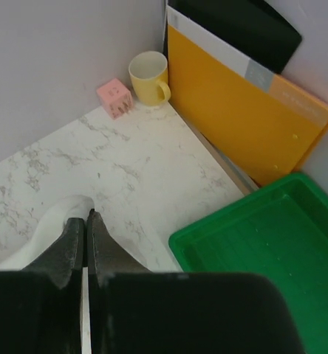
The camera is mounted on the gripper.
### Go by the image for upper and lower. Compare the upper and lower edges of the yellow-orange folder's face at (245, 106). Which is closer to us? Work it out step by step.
Normal (right, down, forward): x=-0.80, y=0.53, z=-0.29
Result: The upper edge

